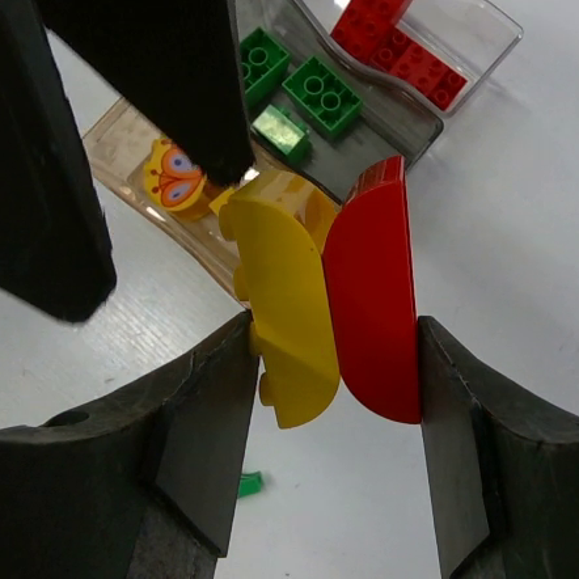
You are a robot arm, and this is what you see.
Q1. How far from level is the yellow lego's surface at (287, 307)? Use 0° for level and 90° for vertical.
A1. 28 deg.

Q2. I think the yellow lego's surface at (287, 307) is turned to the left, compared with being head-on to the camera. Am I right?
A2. Yes.

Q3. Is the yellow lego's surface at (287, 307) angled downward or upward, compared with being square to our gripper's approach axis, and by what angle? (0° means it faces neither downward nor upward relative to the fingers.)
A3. Upward by 29 deg.

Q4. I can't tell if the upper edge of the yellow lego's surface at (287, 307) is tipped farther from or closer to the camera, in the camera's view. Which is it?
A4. Closer to the camera.

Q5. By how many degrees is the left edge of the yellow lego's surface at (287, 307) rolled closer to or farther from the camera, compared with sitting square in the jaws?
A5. Farther from the camera by 4 deg.

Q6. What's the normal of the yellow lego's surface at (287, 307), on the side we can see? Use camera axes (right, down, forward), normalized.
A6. (-0.19, 0.40, -0.90)

